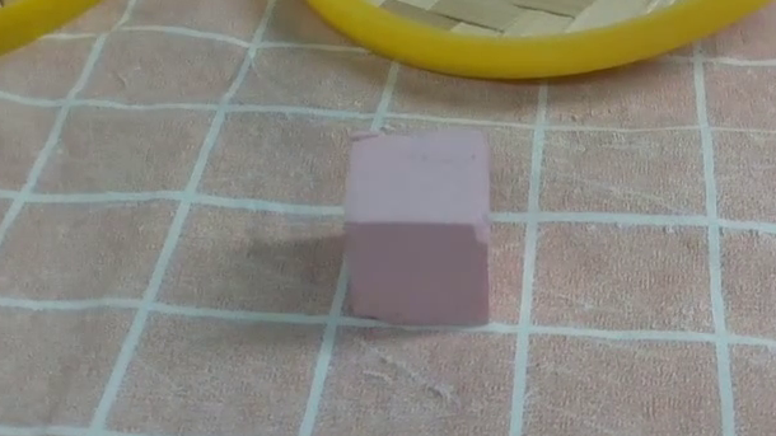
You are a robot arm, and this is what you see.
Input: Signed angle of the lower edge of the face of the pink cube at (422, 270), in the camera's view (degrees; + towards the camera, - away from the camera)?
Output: -44
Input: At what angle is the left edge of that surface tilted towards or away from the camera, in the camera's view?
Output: 5° away.
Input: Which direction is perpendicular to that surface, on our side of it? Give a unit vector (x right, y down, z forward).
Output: x=-0.08, y=0.66, z=-0.74
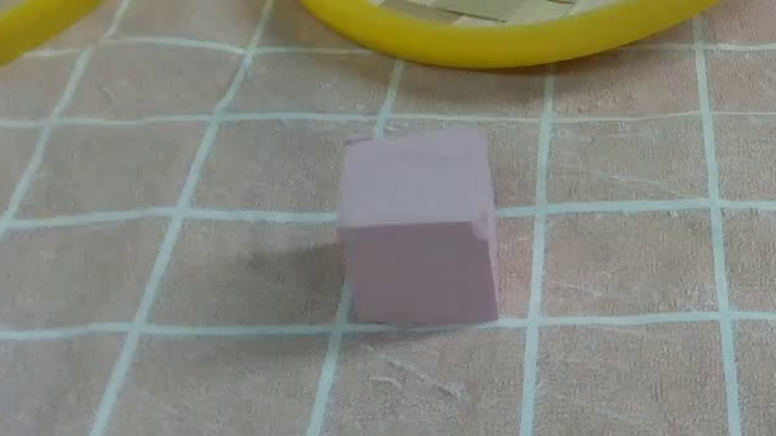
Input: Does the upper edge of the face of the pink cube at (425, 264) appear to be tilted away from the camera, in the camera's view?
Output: No.
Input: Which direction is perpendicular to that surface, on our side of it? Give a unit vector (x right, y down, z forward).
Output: x=-0.10, y=0.68, z=-0.72
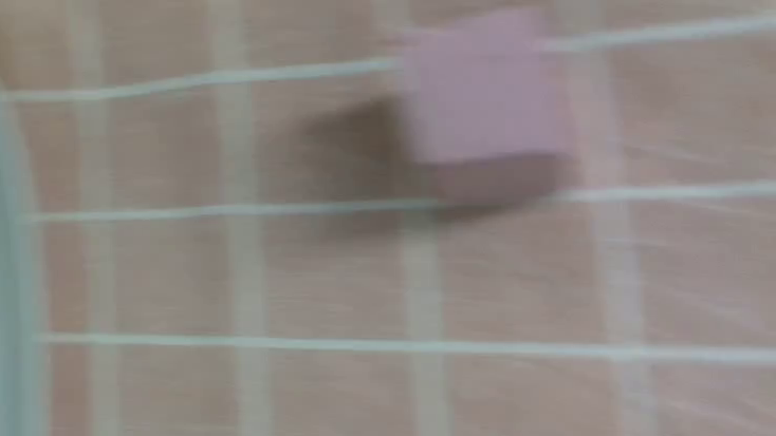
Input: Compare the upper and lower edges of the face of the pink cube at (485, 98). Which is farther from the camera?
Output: Upper.
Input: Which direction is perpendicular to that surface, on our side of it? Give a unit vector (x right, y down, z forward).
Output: x=-0.13, y=-0.28, z=-0.95
